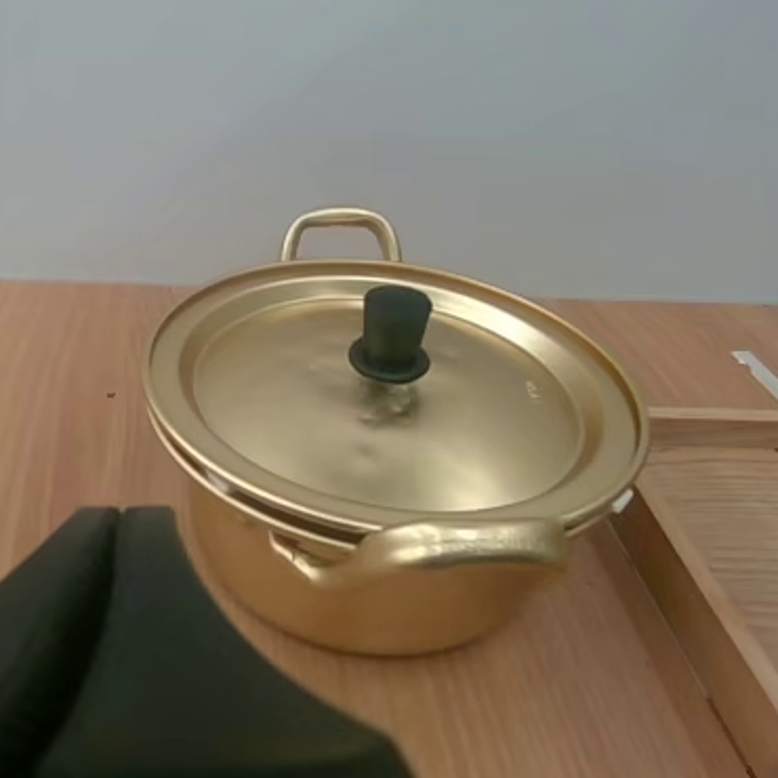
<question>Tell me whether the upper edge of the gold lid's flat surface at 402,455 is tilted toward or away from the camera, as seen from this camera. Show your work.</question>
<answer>Normal (right, down, forward): [0.16, -0.84, -0.52]
Result: away from the camera</answer>
